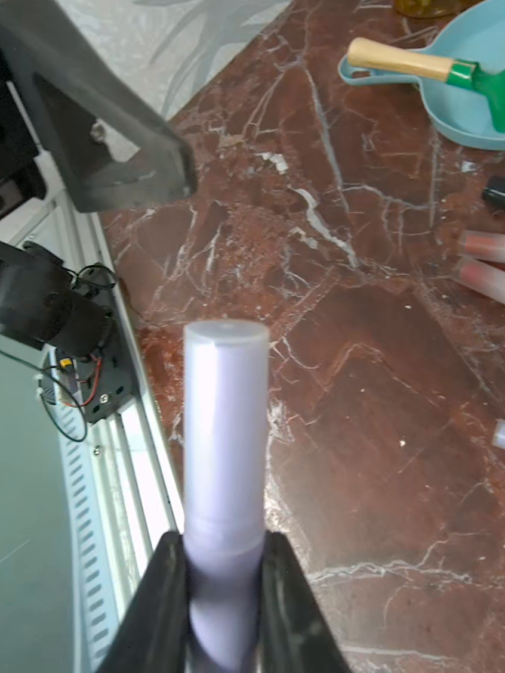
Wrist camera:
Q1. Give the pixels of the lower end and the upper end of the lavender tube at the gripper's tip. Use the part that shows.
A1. (223,672) and (227,320)

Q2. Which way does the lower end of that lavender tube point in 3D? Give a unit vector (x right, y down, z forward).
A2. x=-0.02, y=0.98, z=0.18

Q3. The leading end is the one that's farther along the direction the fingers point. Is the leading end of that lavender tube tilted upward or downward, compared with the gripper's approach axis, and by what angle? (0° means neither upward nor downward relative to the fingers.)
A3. Upward by 71 degrees

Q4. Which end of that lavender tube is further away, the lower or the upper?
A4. The lower end

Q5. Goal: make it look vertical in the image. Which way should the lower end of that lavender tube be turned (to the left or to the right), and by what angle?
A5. Turn it to the right by 1 degree

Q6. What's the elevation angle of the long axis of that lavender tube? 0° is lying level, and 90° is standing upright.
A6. 29 degrees

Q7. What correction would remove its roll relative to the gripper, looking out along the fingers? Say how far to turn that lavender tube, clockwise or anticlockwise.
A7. 0 degrees

